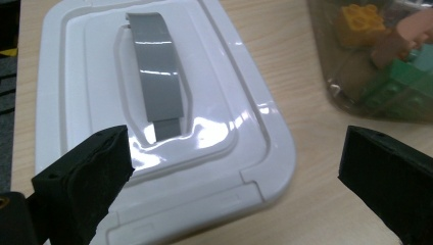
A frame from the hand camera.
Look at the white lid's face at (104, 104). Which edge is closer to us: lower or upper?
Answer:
lower
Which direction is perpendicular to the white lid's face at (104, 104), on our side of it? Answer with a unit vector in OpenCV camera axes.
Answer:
(0.01, -0.48, -0.88)
